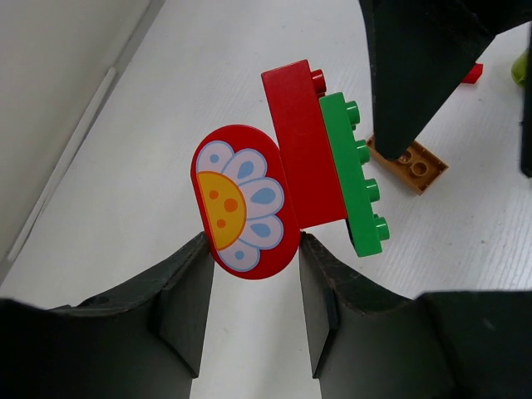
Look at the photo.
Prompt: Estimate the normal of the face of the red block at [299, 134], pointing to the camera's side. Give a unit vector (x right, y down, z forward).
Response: [-0.20, 0.03, -0.98]

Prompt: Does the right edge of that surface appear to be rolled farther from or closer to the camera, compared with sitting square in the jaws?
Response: closer

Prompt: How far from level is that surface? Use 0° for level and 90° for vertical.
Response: 15 deg

